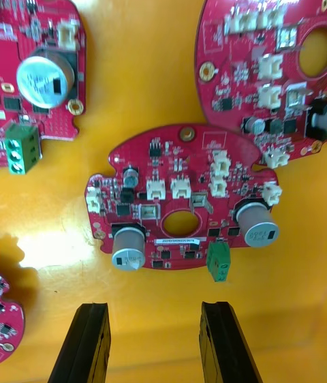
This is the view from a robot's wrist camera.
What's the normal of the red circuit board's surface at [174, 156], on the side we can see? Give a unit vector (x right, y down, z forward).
x=0.08, y=0.58, z=-0.81

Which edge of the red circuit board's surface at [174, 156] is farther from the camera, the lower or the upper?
the lower edge

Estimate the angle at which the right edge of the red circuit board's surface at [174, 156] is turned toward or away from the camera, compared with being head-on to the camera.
7° away from the camera

